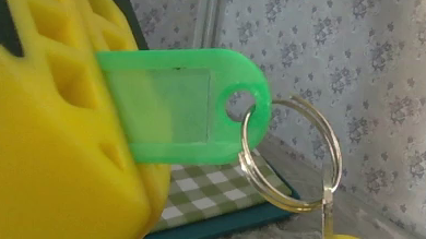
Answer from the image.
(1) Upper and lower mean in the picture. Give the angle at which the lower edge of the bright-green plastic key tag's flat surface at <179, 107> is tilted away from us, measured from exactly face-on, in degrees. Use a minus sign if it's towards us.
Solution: -3
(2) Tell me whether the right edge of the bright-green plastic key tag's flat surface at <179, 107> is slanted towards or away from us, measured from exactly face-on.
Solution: towards
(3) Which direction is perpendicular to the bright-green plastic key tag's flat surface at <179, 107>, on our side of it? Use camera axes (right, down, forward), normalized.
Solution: x=-0.41, y=-0.03, z=-0.91
